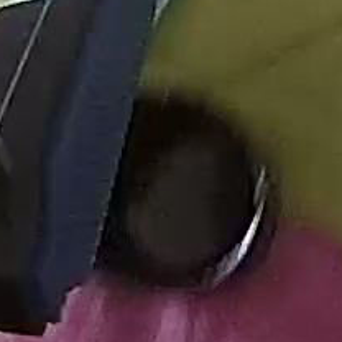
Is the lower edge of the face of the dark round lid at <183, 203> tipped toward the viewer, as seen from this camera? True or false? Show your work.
Normal (right, down, forward): (-0.33, -0.18, -0.93)
Result: true
